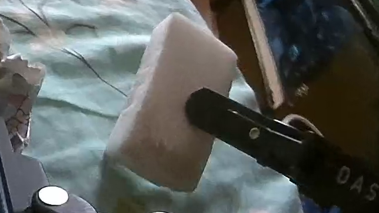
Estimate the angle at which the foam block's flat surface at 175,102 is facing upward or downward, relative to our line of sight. Up by 15°.
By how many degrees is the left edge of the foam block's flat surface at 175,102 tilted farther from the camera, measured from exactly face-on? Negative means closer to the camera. -28
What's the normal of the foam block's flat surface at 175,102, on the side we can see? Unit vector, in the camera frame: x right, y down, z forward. x=0.49, y=-0.23, z=-0.84
